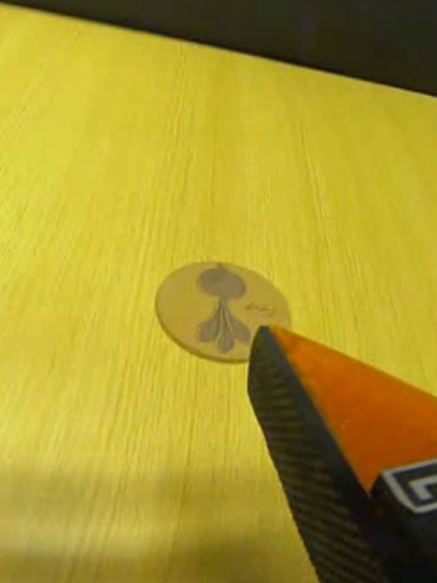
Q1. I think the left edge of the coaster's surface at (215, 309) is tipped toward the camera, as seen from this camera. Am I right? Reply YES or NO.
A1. YES

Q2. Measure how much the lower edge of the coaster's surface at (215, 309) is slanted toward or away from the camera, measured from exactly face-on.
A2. Toward the camera by 40 degrees

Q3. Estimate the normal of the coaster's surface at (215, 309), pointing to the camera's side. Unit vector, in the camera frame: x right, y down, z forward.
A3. [0.30, -0.64, -0.71]

